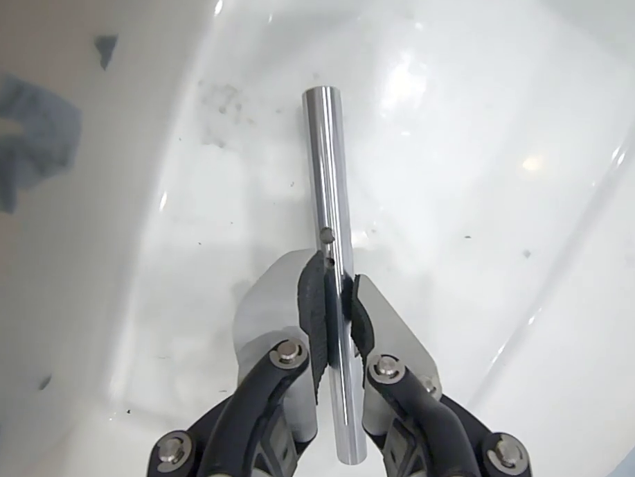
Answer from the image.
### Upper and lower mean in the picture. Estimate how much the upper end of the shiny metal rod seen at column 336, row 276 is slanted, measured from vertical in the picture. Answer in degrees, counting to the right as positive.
-4

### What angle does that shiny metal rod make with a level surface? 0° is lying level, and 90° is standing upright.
5 deg

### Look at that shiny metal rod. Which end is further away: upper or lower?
The lower end

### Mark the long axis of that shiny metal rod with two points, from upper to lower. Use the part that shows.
column 321, row 86 and column 350, row 464

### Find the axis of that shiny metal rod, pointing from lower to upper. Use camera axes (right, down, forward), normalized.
[-0.08, -0.99, -0.07]

